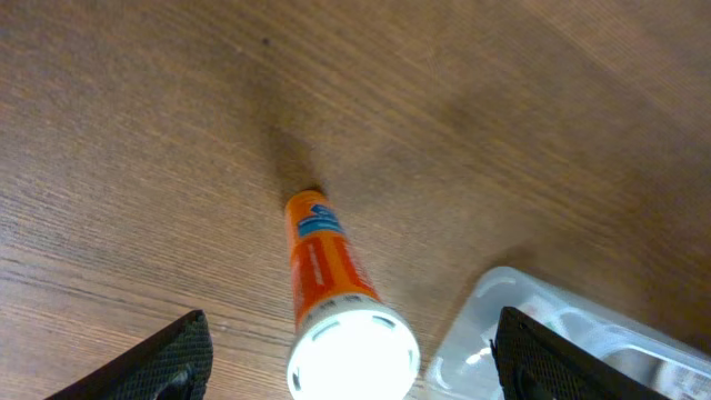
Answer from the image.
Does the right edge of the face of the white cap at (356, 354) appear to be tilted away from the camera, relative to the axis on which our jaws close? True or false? true
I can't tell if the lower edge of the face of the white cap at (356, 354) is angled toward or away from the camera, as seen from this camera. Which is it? away from the camera
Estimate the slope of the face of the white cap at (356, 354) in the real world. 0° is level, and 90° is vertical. 3°
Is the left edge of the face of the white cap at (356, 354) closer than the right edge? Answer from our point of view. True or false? true
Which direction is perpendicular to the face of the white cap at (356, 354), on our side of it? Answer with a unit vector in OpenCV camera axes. (0.18, 0.20, -0.96)
